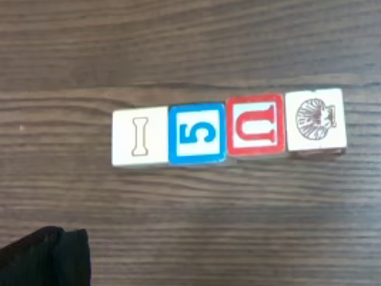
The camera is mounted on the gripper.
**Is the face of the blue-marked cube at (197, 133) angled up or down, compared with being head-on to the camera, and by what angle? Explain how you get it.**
Normal (right, down, forward): [-0.31, -0.12, -0.94]
Result: 8 degrees up.

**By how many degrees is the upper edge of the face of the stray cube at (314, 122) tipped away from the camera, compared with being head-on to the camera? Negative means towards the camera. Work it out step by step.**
Normal (right, down, forward): [-0.30, -0.10, -0.95]
Result: 8

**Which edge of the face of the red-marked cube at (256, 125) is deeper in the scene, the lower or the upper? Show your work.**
Normal (right, down, forward): [-0.32, -0.12, -0.94]
Result: Upper.

